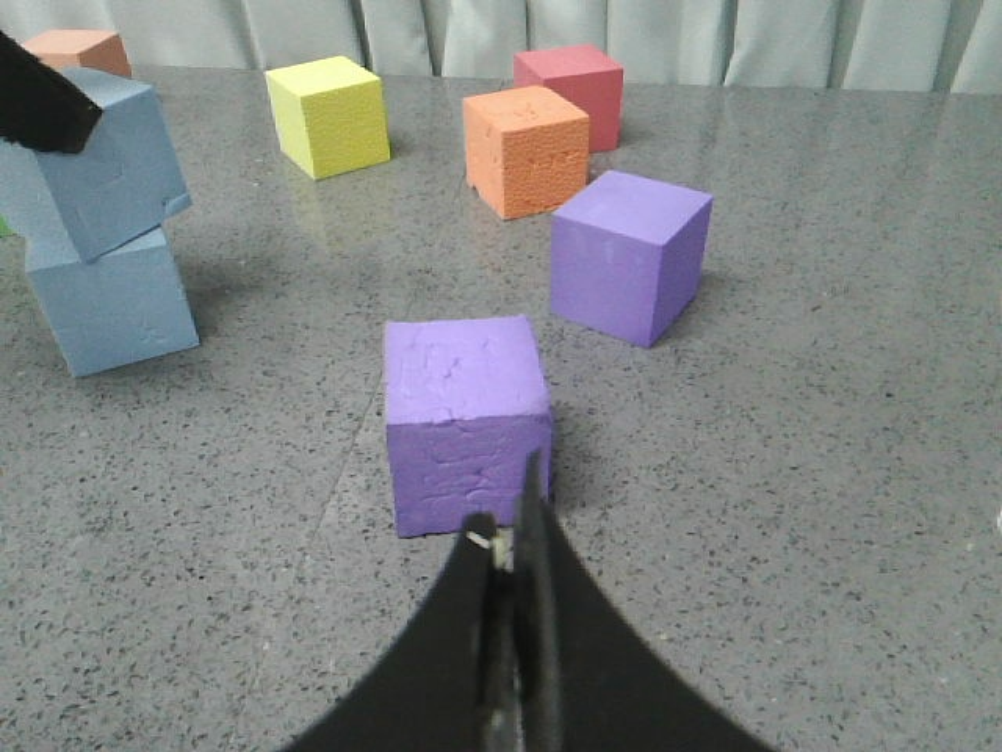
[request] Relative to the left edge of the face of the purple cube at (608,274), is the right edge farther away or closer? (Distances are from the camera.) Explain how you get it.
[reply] Normal (right, down, forward): (-0.57, 0.54, -0.62)
Result: Closer.
